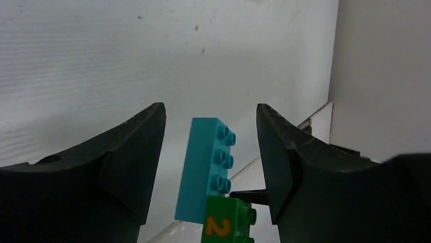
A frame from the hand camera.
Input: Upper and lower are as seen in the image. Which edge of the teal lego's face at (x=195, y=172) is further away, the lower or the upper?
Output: Upper.
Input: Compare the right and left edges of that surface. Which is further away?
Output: Left.
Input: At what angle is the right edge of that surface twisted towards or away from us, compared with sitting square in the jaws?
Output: Towards by 17°.
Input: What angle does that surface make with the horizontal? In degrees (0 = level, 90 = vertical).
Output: 81°.
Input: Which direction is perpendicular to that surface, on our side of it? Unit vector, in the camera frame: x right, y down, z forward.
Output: (-0.33, -0.33, -0.88)
